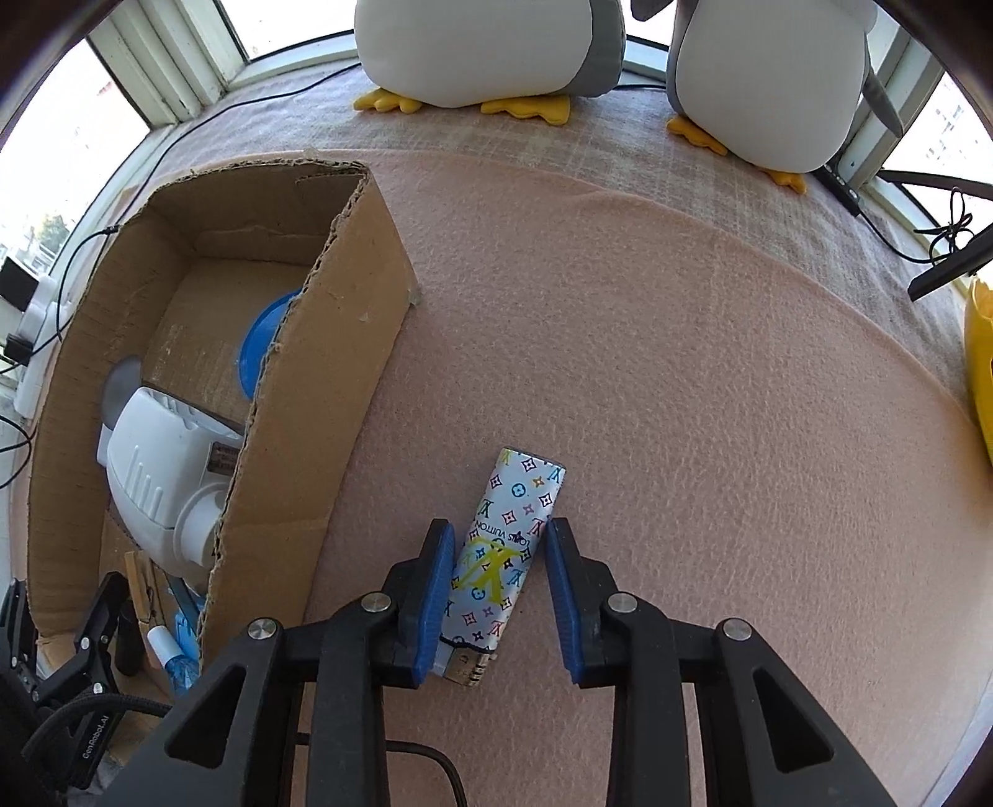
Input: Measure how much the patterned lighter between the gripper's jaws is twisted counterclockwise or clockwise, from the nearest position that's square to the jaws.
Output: 20 deg CW
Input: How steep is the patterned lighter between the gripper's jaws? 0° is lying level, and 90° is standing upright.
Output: 1 deg
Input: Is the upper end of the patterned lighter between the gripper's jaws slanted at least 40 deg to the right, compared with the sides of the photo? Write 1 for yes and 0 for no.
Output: 0
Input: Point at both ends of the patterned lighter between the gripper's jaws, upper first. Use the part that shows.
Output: <532, 455> and <453, 681>
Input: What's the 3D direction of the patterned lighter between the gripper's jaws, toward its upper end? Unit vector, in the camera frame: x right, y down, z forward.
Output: x=0.32, y=-0.91, z=0.27
